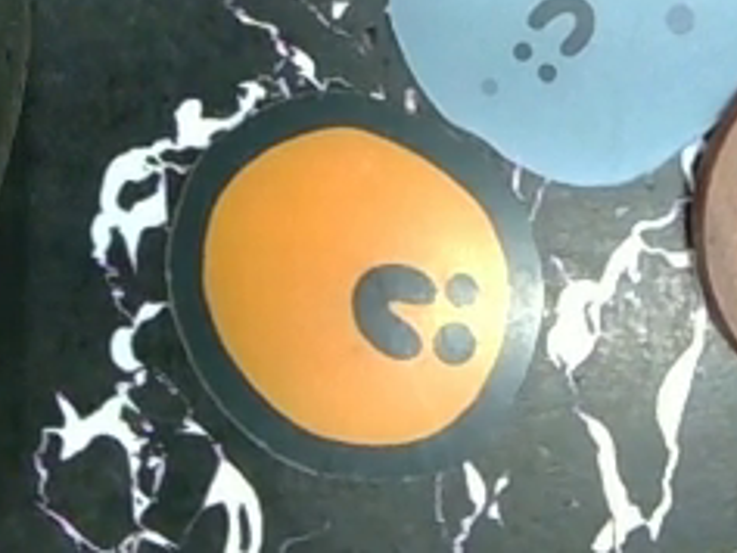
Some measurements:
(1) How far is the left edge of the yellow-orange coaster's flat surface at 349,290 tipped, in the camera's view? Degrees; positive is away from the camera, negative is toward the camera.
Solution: 0
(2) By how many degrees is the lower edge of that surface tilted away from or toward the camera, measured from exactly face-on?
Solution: 15° away.
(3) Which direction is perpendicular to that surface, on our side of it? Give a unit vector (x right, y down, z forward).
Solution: (0.01, 0.26, -0.97)
